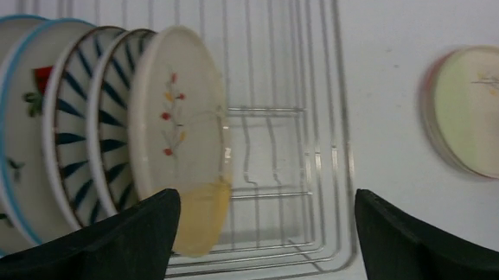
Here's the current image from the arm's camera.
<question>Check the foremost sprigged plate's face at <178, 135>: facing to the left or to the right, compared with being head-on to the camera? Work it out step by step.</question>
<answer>Normal (right, down, forward): (0.97, -0.07, -0.24)
Result: right</answer>
